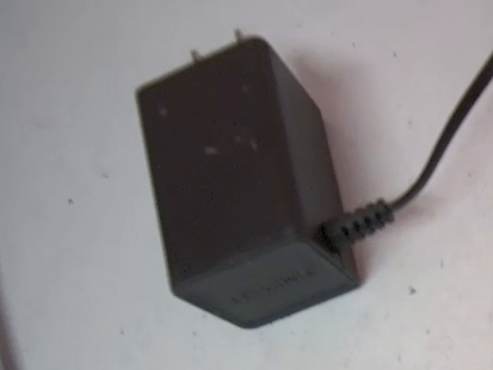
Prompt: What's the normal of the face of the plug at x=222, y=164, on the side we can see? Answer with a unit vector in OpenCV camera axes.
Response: [-0.58, -0.46, -0.67]

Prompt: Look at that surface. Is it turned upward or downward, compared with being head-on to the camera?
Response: up

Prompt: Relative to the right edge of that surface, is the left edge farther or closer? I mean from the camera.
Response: farther

